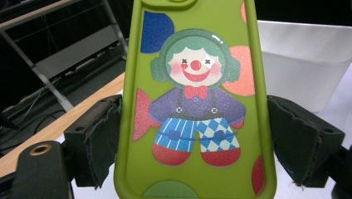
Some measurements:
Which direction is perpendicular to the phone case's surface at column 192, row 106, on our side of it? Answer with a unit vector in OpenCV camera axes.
[0.00, -0.28, -0.96]
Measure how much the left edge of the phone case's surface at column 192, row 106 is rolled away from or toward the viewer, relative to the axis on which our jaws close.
0°
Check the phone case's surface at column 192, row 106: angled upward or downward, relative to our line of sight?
Upward
